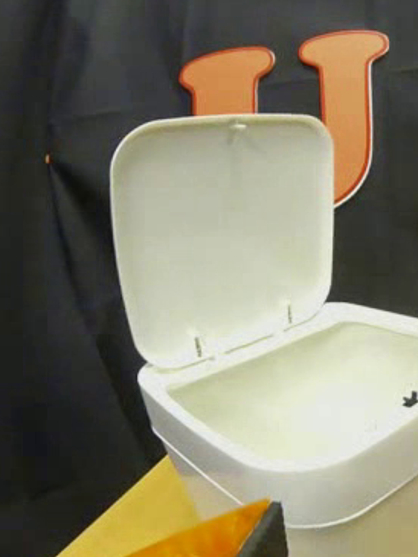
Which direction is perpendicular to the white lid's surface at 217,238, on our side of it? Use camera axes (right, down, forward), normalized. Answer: [0.52, 0.23, -0.82]
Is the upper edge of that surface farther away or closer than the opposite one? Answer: Closer
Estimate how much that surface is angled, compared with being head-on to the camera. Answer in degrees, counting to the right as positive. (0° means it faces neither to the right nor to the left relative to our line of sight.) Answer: 33
